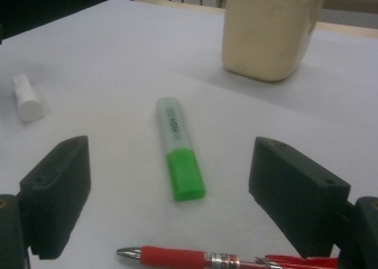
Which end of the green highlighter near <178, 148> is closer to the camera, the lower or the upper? the lower end
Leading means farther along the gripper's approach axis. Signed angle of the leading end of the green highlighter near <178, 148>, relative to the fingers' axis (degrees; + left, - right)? 6
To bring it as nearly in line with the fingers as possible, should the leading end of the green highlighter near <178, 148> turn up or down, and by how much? turn it 26° down
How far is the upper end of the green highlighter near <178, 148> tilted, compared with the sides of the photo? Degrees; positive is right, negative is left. -15
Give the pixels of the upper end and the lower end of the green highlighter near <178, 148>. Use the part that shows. <165, 98> and <192, 199>
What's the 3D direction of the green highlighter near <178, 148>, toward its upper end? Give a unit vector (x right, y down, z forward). x=-0.22, y=-0.68, z=0.70
